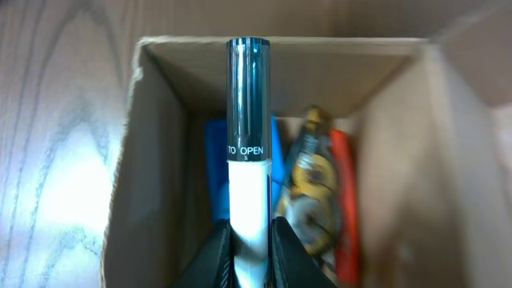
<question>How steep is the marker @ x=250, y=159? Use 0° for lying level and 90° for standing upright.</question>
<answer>16 degrees</answer>
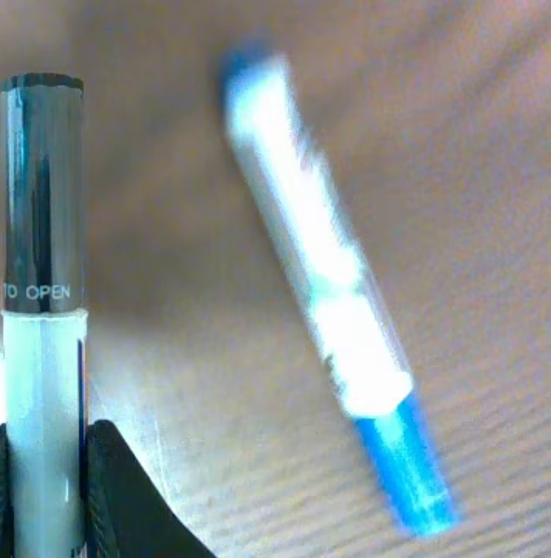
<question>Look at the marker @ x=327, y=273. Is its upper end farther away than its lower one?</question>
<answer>no</answer>
